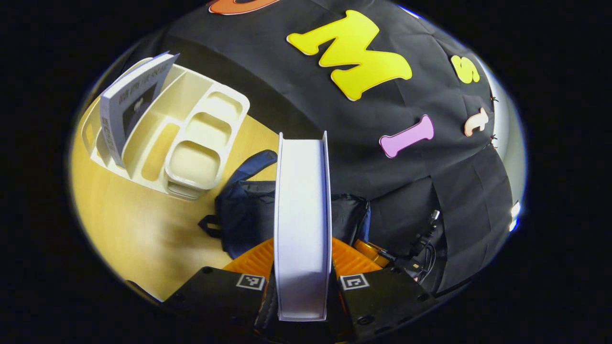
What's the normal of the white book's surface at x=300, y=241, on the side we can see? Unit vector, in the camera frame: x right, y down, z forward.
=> (0.05, -0.42, -0.91)
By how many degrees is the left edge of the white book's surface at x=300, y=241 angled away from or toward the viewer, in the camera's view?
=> 1° toward
